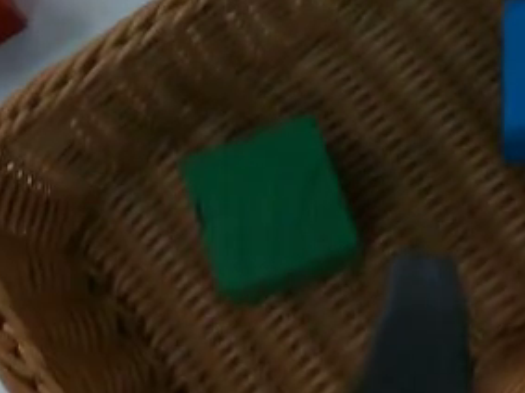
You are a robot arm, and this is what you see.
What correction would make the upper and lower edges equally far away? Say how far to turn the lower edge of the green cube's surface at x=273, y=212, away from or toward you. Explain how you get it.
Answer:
Normal (right, down, forward): [-0.14, -0.17, -0.98]
Result: Turn it away from me by 9 degrees
